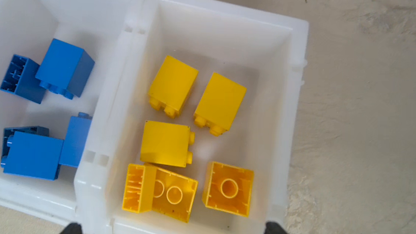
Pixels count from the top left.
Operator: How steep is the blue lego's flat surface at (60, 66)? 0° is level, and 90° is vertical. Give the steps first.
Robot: Normal (right, down, forward): (0.12, -0.17, -0.98)
Up: (0.10, -0.18, -0.98)
Result: 1 degree
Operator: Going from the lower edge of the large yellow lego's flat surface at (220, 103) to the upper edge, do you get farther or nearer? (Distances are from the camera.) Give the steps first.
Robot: Normal (right, down, forward): (0.12, -0.16, -0.98)
Result: farther
